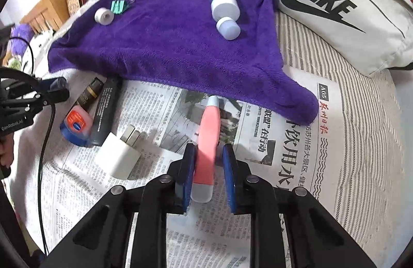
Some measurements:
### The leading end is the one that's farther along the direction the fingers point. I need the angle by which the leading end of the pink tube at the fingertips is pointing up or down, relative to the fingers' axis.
41 degrees up

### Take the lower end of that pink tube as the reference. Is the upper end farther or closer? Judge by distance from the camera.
farther

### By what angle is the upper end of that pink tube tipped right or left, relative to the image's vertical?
7 degrees right

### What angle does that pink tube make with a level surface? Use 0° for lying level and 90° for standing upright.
7 degrees

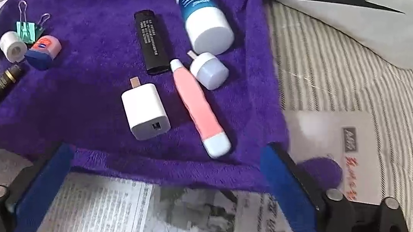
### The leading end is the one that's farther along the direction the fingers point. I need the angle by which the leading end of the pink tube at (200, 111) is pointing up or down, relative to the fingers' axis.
36 degrees up

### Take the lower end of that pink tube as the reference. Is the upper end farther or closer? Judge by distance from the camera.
farther

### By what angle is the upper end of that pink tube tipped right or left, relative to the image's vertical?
27 degrees left

